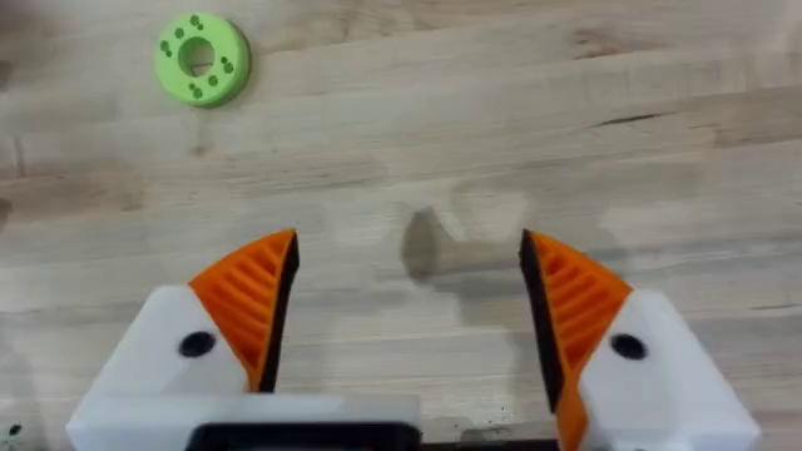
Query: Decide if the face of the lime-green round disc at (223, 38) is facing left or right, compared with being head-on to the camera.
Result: Left
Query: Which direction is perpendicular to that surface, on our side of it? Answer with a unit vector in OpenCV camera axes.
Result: x=-0.15, y=0.02, z=-0.99
